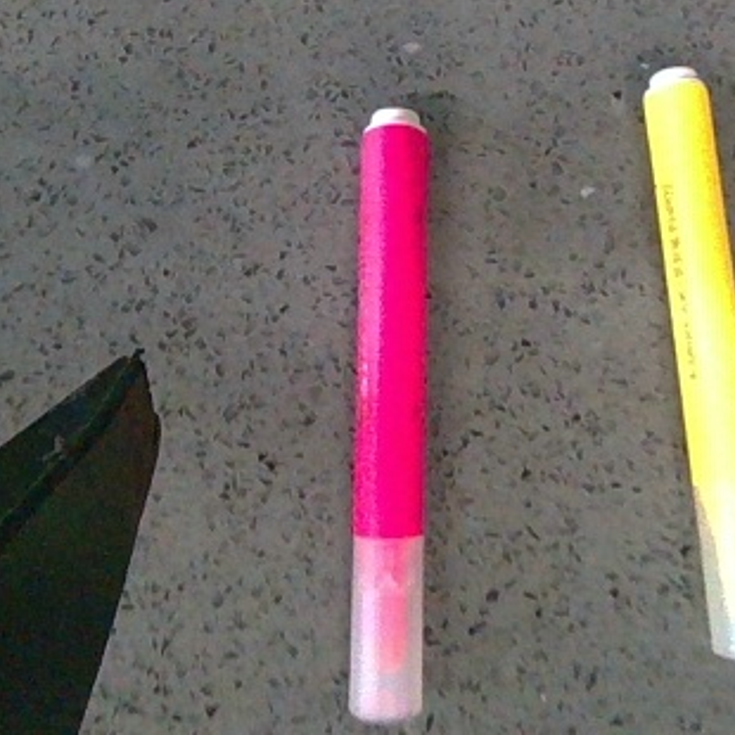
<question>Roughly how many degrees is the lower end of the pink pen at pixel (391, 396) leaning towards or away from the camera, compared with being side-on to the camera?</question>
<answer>Towards by 1 degree.</answer>
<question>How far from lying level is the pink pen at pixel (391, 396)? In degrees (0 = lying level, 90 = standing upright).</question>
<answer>2 degrees.</answer>
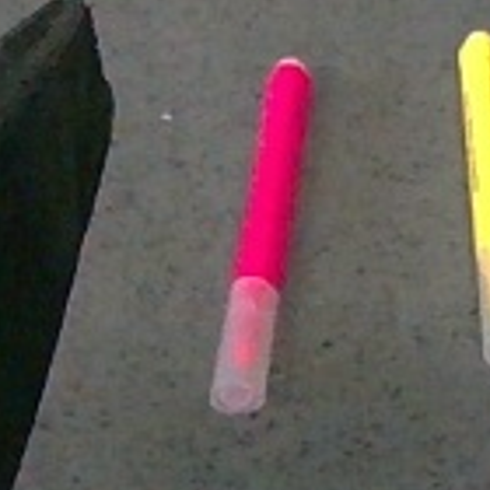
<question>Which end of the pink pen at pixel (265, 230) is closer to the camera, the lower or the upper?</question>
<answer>Lower.</answer>
